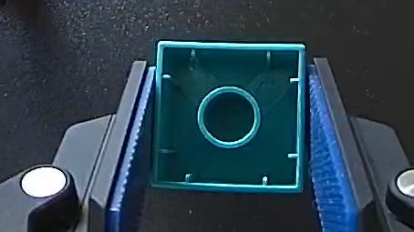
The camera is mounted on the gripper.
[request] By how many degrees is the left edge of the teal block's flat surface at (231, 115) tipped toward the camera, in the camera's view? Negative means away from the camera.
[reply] -7
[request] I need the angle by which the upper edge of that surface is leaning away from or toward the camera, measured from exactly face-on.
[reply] 3 degrees toward
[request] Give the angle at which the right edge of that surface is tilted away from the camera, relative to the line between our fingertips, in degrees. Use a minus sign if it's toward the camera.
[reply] -8
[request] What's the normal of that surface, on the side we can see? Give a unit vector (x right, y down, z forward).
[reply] [-0.16, 0.05, -0.99]
